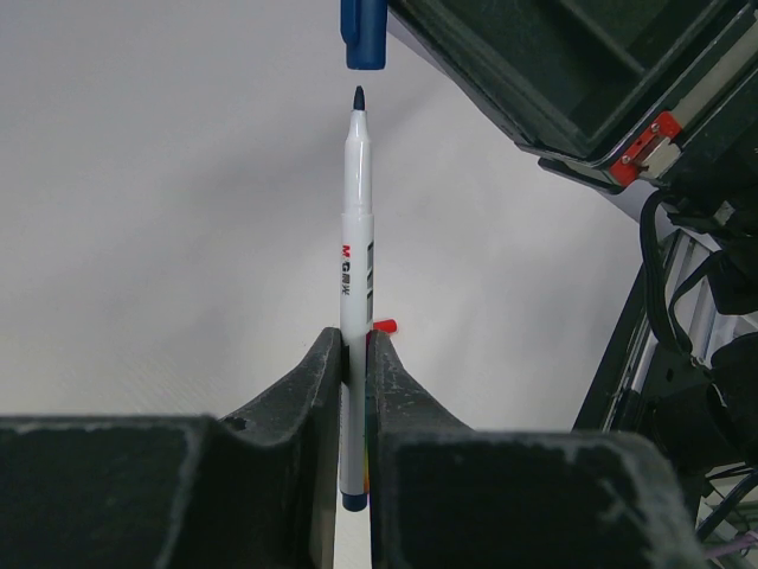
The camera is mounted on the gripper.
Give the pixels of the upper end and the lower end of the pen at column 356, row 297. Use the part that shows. column 361, row 87 and column 351, row 511
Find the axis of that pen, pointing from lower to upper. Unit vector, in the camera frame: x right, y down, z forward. x=0.03, y=-0.99, z=-0.10
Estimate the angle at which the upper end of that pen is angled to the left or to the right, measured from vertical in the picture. 1° right
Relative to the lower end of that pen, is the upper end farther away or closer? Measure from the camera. Closer
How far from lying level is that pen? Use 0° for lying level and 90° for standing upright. 36°
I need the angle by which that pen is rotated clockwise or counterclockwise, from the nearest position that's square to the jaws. 2° CW
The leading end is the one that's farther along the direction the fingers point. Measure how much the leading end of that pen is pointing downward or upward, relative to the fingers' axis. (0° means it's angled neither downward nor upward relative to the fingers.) 46° up
